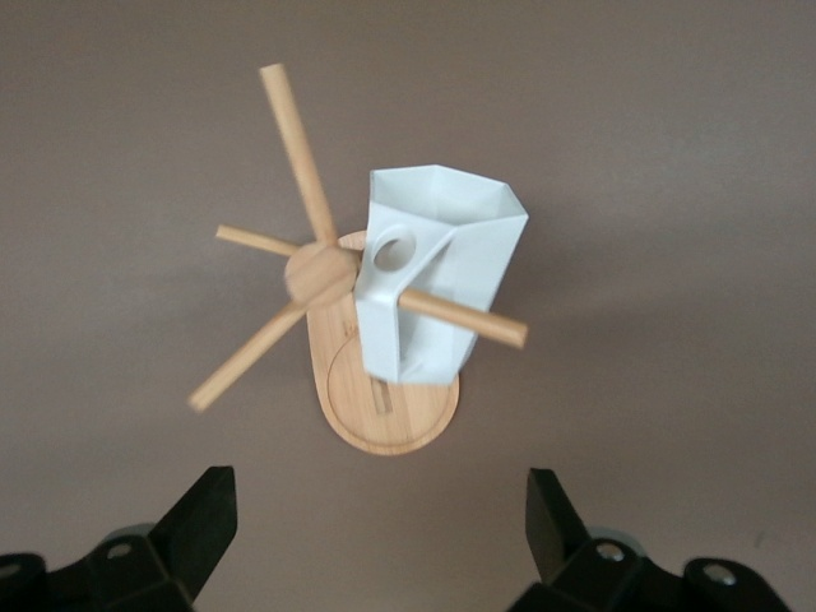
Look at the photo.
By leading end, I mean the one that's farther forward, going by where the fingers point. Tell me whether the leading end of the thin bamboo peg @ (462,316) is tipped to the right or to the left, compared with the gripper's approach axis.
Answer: to the left
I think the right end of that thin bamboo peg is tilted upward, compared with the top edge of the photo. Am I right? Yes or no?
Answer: no
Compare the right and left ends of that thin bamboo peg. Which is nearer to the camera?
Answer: the right end
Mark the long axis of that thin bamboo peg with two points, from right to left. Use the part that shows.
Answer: (526,338) and (400,295)
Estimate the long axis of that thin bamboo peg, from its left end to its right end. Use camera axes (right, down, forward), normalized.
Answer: (0.89, 0.31, -0.34)
